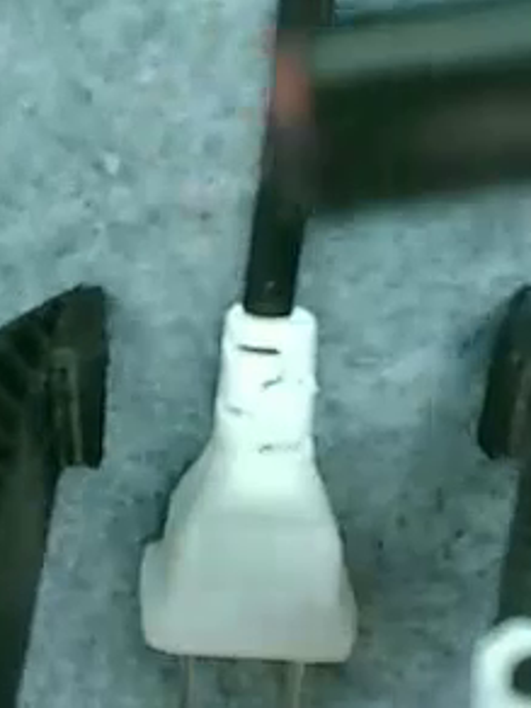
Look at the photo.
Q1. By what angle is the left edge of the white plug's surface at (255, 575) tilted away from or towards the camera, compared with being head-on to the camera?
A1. 3° towards the camera

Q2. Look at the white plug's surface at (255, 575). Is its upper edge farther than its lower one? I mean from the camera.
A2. No

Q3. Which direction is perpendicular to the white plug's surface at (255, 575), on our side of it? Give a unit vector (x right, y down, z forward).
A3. [0.06, 0.43, -0.90]

